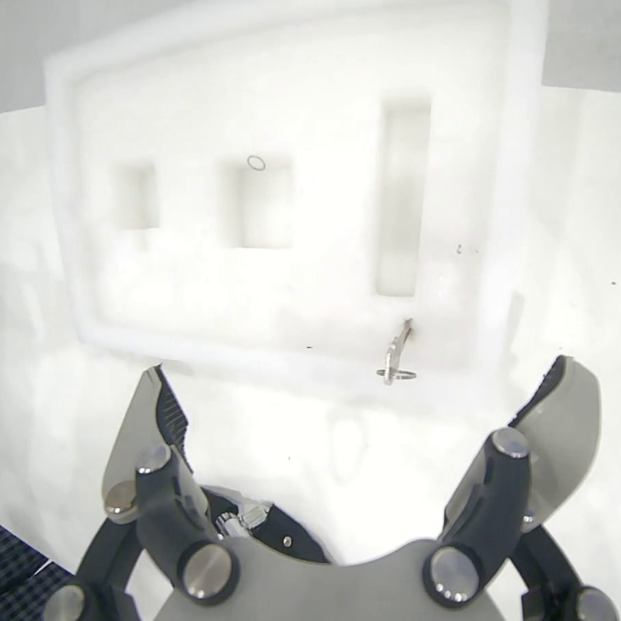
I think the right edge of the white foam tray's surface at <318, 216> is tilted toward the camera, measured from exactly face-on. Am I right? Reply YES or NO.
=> YES
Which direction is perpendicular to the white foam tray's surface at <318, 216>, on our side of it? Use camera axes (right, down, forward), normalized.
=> [-0.38, 0.12, -0.92]
